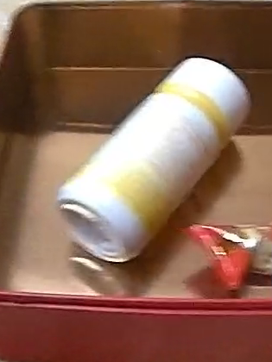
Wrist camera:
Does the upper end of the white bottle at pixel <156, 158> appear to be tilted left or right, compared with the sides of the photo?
right

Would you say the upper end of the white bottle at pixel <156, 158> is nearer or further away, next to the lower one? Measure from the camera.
further away

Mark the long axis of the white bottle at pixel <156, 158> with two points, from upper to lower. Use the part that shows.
<227, 67> and <82, 248>

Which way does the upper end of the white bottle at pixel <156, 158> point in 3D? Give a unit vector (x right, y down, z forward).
[0.56, -0.69, 0.46]

